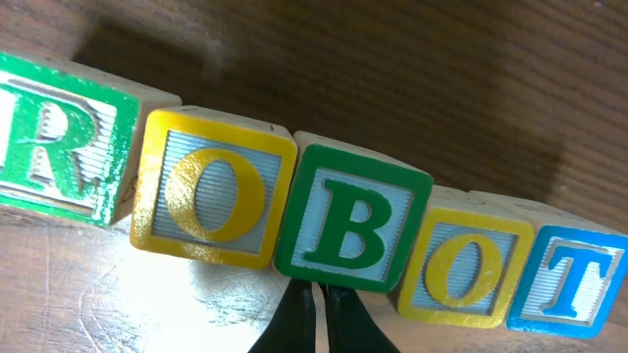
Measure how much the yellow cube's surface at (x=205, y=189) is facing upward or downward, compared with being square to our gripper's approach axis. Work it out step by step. Normal (right, down, forward): [0.15, 0.22, -0.96]
Fingers: [0.00, -0.42, 0.91]
Result: 12° up.
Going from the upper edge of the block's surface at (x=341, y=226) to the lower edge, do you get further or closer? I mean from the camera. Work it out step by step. Normal (right, down, forward): [0.12, 0.24, -0.96]
Result: Further.
